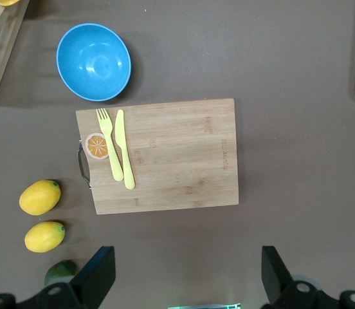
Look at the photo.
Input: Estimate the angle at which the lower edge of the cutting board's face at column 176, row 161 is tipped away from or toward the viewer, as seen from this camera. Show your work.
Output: Normal (right, down, forward): x=-0.08, y=0.24, z=-0.97
Result: 16° away
